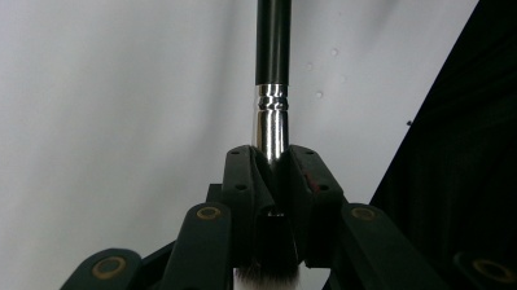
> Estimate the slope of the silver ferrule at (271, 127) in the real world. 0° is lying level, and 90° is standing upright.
1°.
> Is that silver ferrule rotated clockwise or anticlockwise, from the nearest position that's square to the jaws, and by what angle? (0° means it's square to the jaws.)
Anticlockwise by 4°.
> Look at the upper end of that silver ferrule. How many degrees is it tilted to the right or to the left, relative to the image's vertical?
Left by 2°.
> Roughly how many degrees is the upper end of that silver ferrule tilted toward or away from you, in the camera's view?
Toward by 8°.
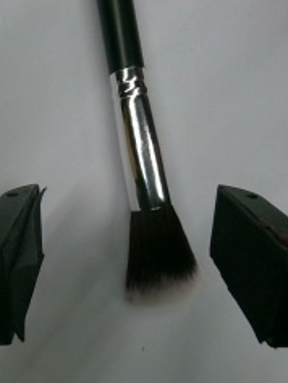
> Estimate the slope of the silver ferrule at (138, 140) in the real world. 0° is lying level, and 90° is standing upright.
0°.
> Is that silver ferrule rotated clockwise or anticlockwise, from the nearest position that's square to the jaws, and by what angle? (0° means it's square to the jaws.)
Anticlockwise by 11°.
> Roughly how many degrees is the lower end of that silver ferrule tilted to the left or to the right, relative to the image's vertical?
Right by 11°.
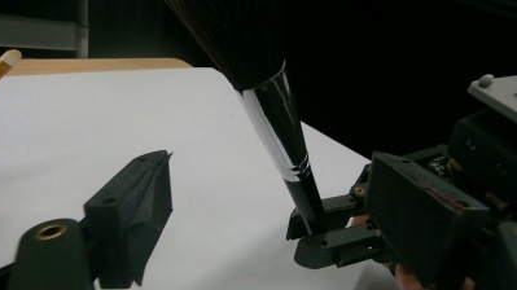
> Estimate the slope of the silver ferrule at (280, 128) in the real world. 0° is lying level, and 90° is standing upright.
48°.
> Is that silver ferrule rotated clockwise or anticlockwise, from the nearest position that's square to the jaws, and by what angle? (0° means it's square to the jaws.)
Anticlockwise by 24°.
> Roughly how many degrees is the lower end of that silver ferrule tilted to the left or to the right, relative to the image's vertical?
Right by 20°.
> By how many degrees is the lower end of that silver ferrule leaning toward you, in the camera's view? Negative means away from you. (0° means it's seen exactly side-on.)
-45
